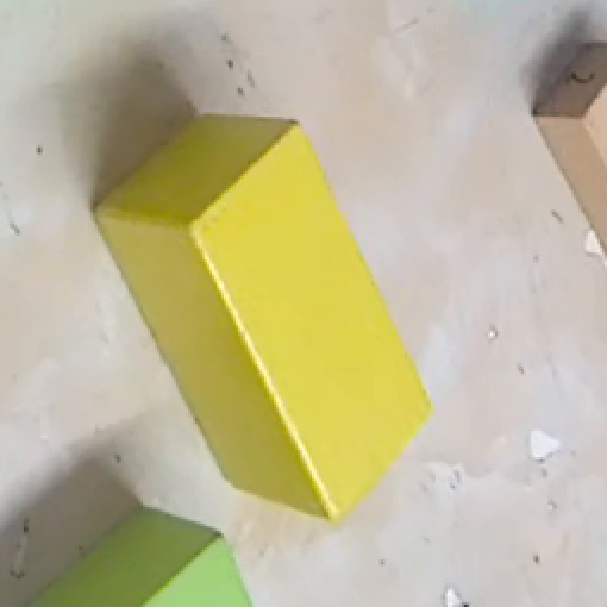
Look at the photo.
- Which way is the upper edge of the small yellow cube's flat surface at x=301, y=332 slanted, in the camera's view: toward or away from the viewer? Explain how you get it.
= Normal (right, down, forward): (0.65, 0.11, -0.75)
Result: Toward the viewer
